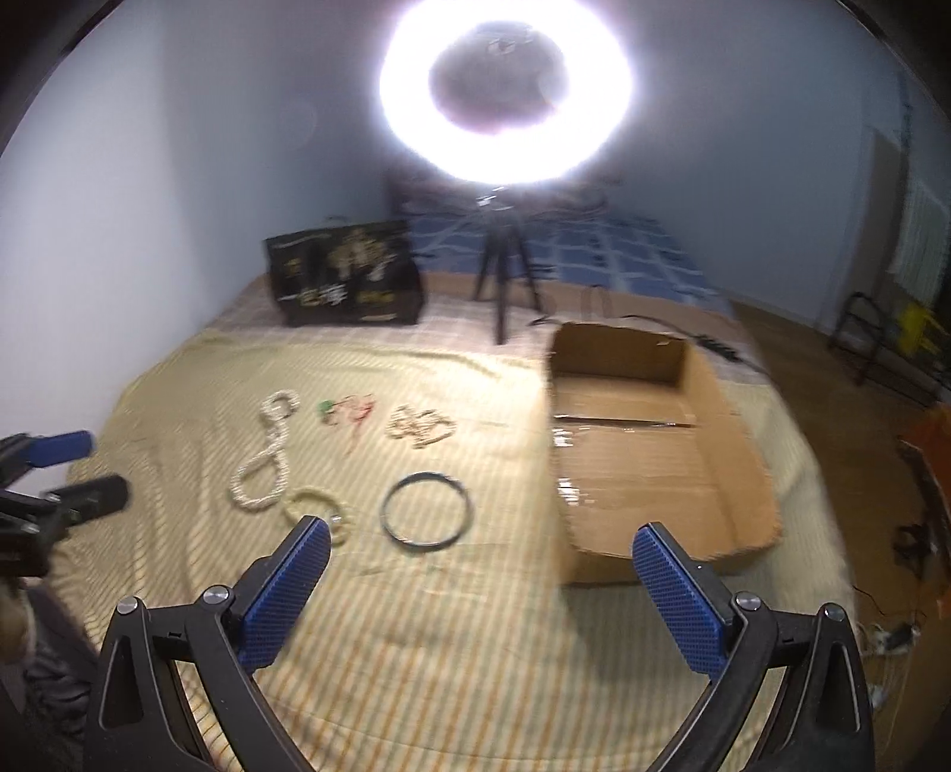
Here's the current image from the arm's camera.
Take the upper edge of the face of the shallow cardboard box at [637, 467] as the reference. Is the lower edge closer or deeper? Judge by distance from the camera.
Closer.
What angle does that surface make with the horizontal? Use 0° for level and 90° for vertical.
1°.
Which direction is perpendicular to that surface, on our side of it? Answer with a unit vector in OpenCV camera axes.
(-0.01, -0.78, -0.62)
